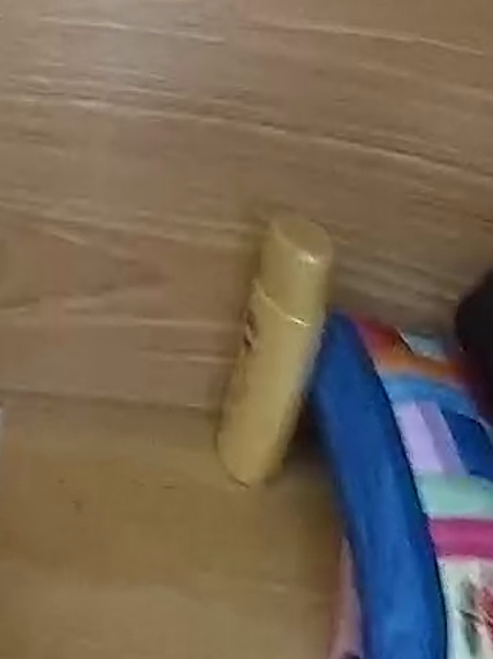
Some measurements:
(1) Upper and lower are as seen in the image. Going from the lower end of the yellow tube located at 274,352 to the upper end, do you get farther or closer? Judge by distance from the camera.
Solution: closer
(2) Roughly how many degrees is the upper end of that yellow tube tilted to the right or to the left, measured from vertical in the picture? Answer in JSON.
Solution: {"direction": "right", "degrees": 14}
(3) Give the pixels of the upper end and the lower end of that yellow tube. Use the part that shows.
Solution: 303,218 and 238,485
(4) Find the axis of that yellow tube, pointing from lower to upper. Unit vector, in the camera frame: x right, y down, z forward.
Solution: [0.21, -0.86, -0.46]
